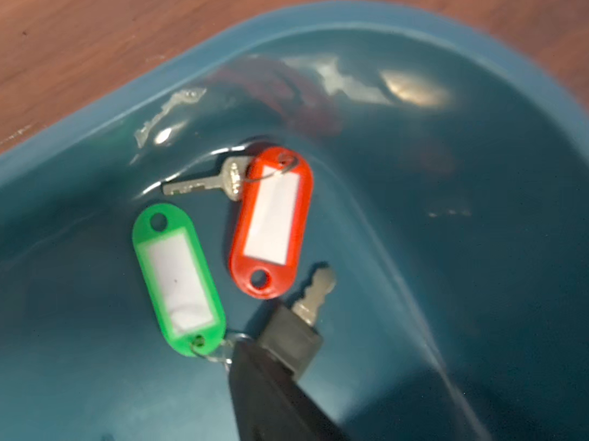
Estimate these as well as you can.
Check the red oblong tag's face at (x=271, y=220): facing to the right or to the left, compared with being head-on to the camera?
Right

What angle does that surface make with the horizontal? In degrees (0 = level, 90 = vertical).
3°

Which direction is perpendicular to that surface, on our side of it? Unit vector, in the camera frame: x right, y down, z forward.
x=0.36, y=0.05, z=-0.93

